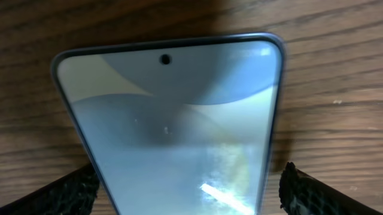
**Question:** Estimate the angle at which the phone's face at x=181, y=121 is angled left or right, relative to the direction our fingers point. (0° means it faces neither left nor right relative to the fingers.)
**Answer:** 2 degrees right

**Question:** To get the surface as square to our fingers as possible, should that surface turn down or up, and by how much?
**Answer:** turn it 3 degrees up

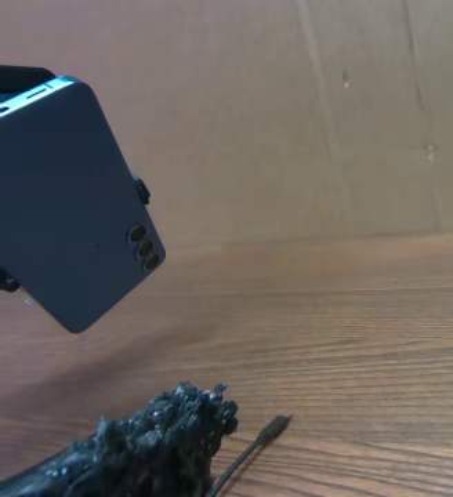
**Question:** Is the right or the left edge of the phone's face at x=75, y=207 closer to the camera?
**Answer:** the left edge

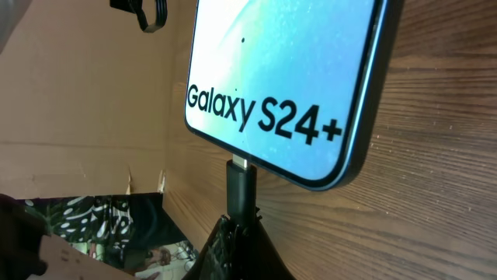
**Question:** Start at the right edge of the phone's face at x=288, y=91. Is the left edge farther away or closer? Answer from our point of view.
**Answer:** farther away

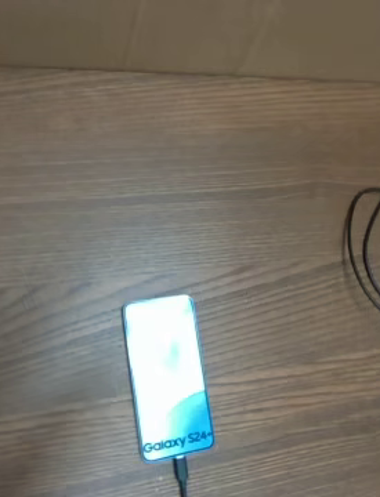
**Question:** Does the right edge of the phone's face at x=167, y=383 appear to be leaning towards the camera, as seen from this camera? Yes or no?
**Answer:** no

